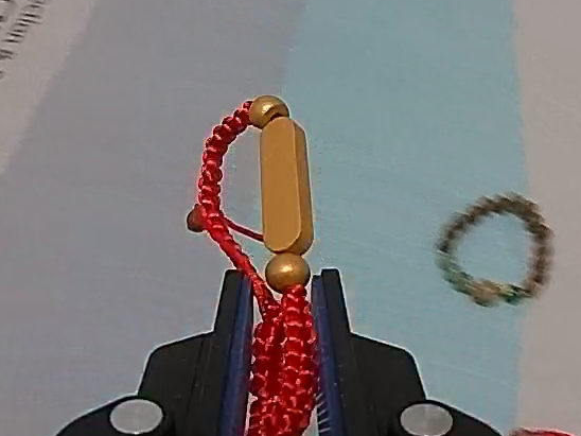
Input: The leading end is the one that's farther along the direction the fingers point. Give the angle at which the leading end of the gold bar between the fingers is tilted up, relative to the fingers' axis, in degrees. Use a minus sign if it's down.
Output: 37
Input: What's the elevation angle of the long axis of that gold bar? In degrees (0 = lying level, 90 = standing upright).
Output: 0 degrees.
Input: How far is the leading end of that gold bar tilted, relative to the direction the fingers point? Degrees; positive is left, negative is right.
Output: 4
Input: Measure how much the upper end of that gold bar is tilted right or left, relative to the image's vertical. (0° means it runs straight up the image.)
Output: Left by 3 degrees.
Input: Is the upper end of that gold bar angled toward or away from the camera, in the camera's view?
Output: Away from the camera.
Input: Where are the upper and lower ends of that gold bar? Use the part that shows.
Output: (282,116) and (291,254)
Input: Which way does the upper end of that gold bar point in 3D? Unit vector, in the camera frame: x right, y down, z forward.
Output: x=-0.05, y=-0.85, z=0.52
